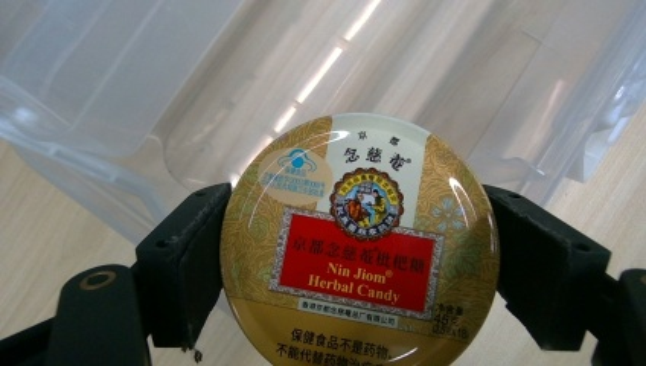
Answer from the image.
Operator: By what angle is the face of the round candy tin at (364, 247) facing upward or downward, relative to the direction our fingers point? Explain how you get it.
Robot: Normal (right, down, forward): [-0.03, -0.06, -1.00]
Fingers: [0.00, -0.30, 0.95]
Result: upward by 21 deg
